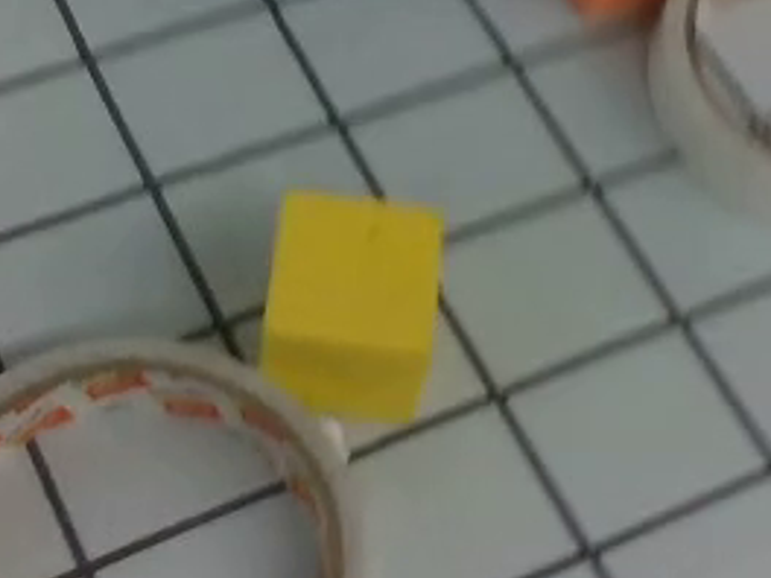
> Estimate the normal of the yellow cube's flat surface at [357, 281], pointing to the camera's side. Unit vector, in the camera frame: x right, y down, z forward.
(0.10, -0.49, -0.87)
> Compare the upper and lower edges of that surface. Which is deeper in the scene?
Upper
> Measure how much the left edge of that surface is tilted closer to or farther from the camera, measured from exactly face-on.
Closer by 5 degrees
